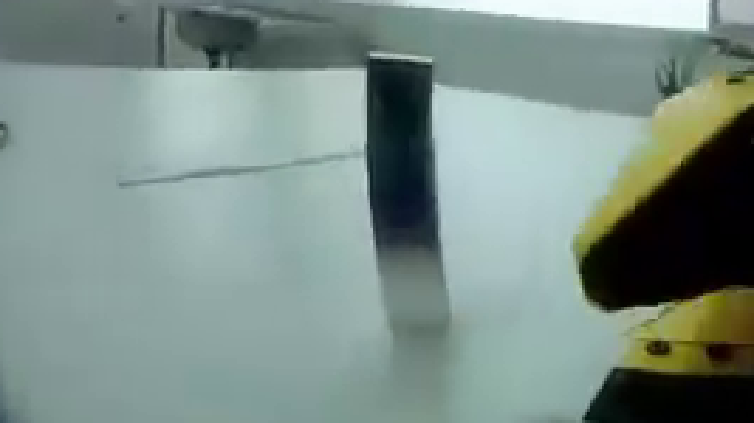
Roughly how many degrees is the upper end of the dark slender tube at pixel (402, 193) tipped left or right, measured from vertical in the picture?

3° left

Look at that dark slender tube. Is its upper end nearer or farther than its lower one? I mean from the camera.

nearer

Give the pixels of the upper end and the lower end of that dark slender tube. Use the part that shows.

(402, 54) and (418, 331)

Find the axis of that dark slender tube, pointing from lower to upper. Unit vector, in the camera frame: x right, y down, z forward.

(-0.03, -0.95, -0.31)

